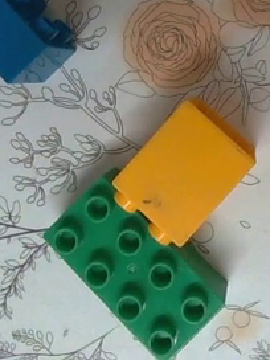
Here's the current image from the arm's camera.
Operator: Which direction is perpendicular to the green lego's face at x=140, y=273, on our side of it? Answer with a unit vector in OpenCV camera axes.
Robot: x=-0.21, y=0.15, z=-0.97
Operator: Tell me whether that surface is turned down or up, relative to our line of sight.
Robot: Down
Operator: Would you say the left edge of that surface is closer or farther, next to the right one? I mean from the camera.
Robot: Farther
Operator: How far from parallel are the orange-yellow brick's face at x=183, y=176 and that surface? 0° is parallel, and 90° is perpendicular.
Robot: 2°
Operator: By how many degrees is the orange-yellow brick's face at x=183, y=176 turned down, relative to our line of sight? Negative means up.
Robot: 11
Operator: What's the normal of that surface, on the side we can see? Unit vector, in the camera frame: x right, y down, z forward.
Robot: x=-0.22, y=0.19, z=-0.96
